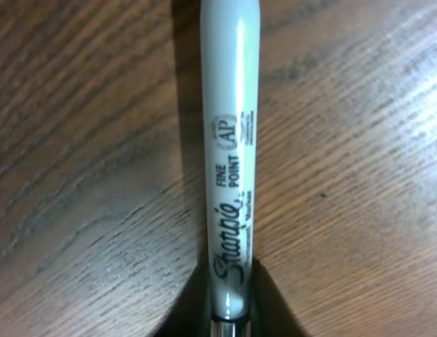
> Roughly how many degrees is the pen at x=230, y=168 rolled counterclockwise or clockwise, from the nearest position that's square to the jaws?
0 degrees
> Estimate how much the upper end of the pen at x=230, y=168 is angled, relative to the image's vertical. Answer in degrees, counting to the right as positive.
0
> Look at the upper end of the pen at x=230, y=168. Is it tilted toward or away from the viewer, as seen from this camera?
Toward the viewer
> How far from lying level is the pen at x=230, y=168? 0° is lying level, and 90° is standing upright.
5 degrees
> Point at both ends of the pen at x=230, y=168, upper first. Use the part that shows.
x=231, y=0 and x=229, y=336
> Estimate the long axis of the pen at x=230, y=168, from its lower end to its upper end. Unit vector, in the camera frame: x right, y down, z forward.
[-0.01, -0.91, -0.41]
